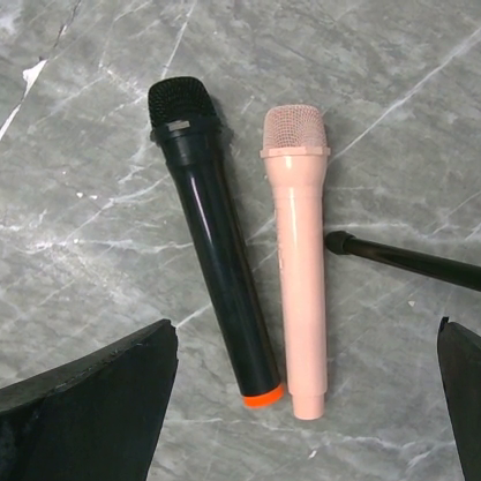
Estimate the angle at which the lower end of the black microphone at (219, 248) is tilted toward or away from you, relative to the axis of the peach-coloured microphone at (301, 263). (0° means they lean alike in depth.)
3 degrees toward me
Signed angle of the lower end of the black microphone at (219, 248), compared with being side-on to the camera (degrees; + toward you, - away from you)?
-8
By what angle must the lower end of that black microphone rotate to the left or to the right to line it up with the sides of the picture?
turn it 17 degrees to the left
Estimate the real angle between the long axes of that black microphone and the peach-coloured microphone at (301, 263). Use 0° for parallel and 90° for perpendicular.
12 degrees
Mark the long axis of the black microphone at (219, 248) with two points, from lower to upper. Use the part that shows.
(267, 405) and (168, 78)
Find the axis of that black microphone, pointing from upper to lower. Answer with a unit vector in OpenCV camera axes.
x=0.27, y=0.96, z=0.11
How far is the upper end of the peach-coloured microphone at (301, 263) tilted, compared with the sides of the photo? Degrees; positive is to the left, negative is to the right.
3
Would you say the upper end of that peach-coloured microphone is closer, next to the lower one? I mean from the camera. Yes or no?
yes
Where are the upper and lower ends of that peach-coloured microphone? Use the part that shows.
(293, 105) and (308, 419)
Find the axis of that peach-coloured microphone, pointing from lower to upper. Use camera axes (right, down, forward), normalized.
x=-0.07, y=-0.99, z=-0.15
